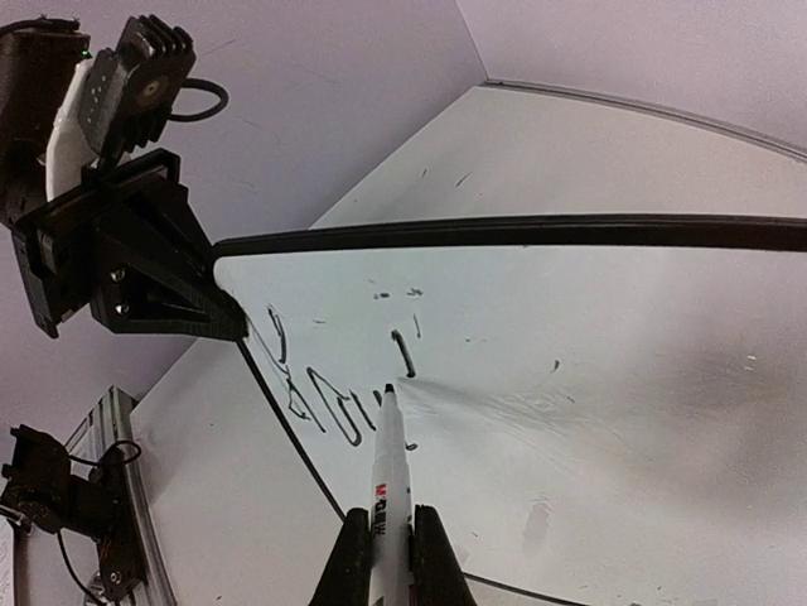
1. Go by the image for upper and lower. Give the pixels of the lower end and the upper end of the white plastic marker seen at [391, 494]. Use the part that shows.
[392, 605] and [391, 384]
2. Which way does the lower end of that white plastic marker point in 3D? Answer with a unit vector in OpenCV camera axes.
x=0.03, y=0.38, z=-0.93
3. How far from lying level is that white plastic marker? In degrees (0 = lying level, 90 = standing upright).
24°
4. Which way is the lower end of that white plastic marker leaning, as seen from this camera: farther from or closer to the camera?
closer to the camera
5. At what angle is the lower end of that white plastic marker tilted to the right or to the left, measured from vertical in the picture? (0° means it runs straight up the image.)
0°
